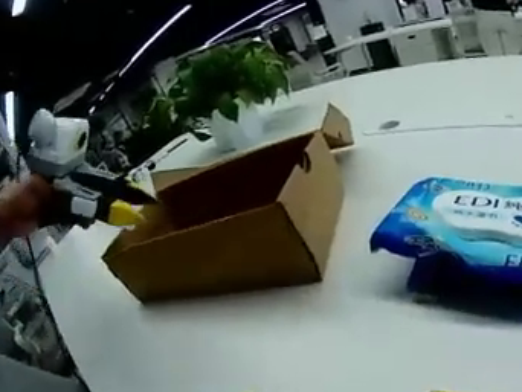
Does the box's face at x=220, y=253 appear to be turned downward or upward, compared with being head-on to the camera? downward
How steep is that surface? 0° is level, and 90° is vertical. 89°
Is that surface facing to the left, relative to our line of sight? yes
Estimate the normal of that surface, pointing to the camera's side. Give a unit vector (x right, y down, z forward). x=-0.32, y=0.53, z=-0.79
